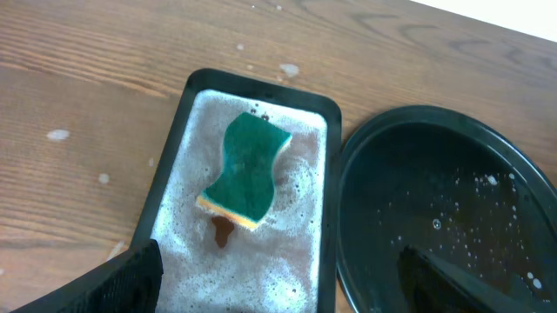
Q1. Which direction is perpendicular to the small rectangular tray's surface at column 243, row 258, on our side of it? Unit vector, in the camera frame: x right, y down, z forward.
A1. x=0.21, y=-0.41, z=-0.89

